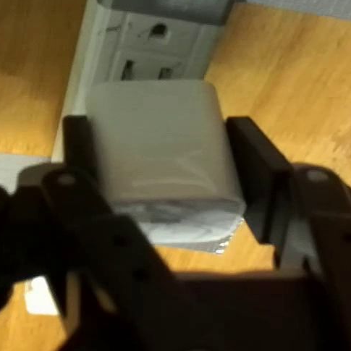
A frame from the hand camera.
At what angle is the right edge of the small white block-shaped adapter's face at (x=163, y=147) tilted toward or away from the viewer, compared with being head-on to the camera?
6 deg away.
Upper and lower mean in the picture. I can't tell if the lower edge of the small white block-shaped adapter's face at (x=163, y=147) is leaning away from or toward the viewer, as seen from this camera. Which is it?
Toward.
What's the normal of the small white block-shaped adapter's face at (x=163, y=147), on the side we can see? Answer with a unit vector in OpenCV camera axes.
(0.11, -0.54, -0.83)
